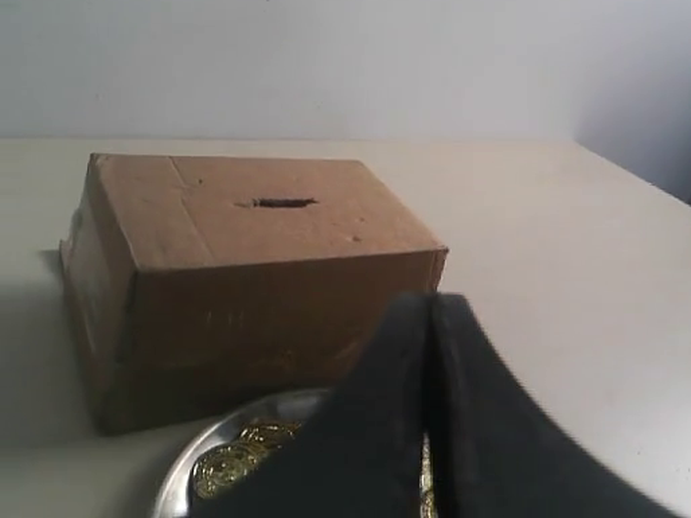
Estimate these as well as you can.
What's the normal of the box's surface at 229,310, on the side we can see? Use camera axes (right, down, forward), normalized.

x=0.45, y=0.55, z=-0.70

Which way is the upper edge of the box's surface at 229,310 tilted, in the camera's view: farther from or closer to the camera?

closer

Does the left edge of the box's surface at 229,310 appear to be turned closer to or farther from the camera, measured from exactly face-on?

closer

